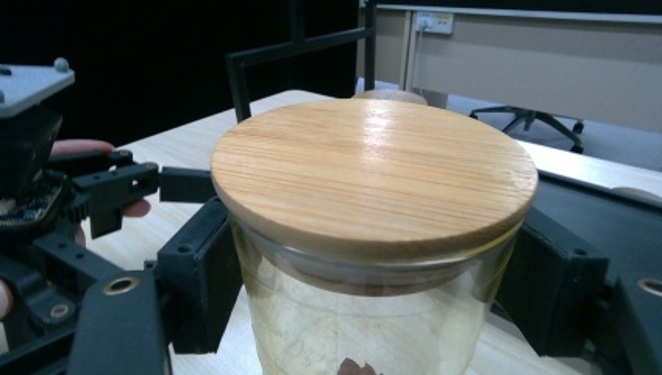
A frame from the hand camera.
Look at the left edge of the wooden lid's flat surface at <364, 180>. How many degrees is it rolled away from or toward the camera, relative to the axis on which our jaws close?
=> 0°.
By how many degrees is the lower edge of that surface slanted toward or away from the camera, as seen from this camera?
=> Toward by 56°.
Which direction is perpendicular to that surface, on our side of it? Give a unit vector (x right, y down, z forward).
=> x=0.01, y=-0.82, z=-0.58
